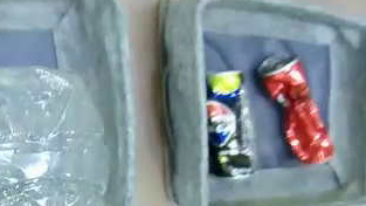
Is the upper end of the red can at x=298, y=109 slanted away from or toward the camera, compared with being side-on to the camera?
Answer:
toward the camera
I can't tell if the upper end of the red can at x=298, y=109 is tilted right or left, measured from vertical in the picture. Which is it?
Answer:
left
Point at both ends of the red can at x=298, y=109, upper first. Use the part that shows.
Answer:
x=276, y=54 and x=316, y=164
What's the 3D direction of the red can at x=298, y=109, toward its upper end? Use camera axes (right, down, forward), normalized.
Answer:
(-0.43, -0.87, -0.23)
